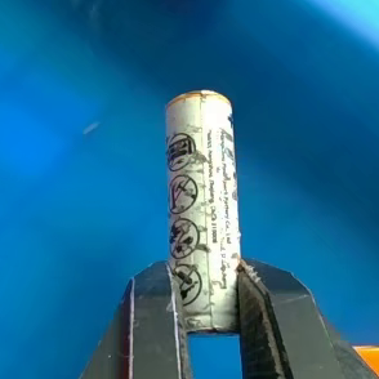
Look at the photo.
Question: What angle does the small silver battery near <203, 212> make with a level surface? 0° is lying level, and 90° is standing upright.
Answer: 3 degrees.

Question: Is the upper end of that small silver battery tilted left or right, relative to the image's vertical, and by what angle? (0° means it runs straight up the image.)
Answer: 3 degrees left.

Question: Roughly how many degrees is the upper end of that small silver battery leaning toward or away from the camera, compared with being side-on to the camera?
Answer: 23 degrees away from the camera.

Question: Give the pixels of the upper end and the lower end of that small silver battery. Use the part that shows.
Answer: <197, 91> and <208, 331>

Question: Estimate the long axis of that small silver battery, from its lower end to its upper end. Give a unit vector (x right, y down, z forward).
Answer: [-0.04, -0.91, 0.42]

